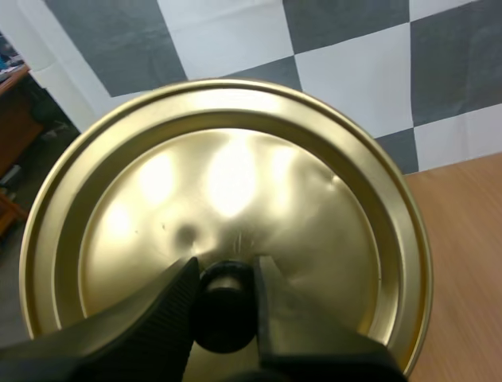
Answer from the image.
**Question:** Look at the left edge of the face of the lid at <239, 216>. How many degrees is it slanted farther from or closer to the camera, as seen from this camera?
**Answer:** 5° farther

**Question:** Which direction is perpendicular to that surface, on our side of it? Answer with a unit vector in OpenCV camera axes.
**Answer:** (-0.04, 0.00, -1.00)

